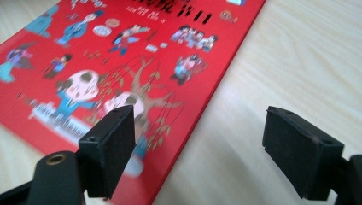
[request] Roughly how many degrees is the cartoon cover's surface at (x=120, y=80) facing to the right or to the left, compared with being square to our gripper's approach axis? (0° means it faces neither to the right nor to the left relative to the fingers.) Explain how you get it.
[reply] Normal (right, down, forward): [0.00, -0.45, -0.90]
Fingers: [-0.01, -0.31, 0.95]
Result: 1 degree left
